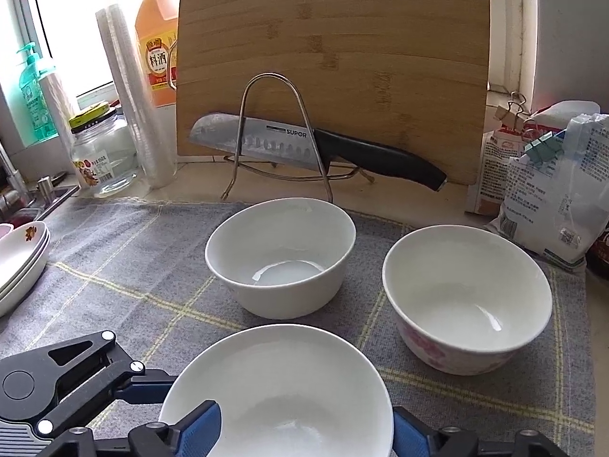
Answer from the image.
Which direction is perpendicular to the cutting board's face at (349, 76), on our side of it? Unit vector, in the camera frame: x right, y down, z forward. (-0.42, 0.24, -0.87)
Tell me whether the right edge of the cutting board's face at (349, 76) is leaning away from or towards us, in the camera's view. Towards.
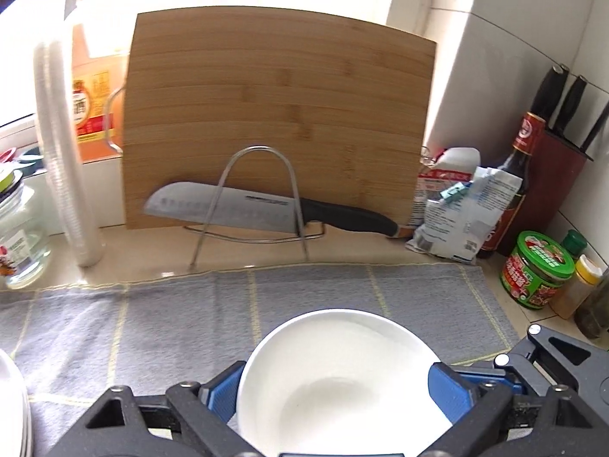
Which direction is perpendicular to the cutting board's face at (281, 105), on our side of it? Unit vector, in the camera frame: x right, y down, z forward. (0.21, 0.31, -0.93)
